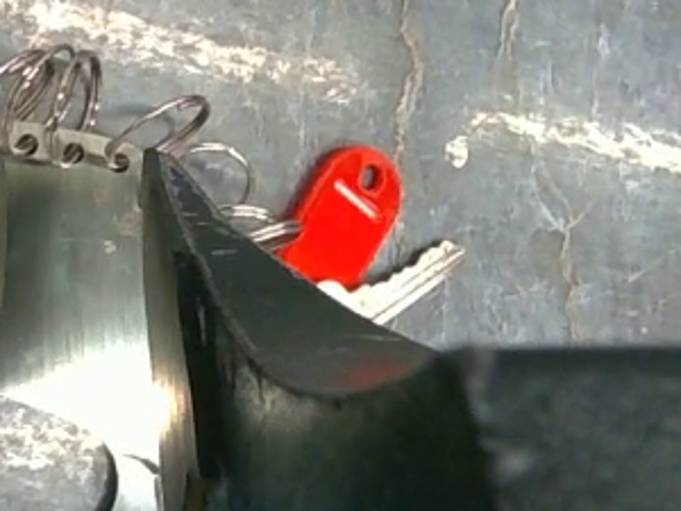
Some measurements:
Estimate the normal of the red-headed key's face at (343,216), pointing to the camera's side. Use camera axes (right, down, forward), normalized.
x=0.54, y=0.11, z=-0.84
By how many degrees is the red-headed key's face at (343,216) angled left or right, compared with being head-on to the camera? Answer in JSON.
{"direction": "right", "degrees": 33}
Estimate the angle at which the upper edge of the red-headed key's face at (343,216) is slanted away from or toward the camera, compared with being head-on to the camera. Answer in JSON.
{"direction": "toward", "degrees": 5}
